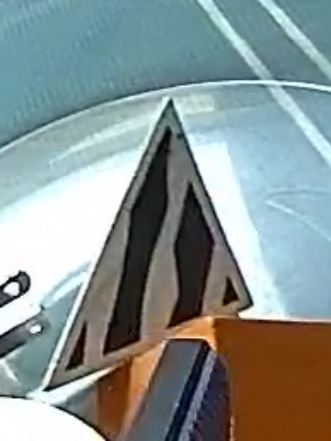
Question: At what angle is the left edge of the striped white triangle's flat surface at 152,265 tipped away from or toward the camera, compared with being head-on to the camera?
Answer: Toward the camera by 4°

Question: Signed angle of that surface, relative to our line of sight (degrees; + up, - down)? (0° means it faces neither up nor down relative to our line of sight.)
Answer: 3

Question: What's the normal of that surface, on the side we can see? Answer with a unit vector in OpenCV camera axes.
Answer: [0.09, -0.10, -0.99]

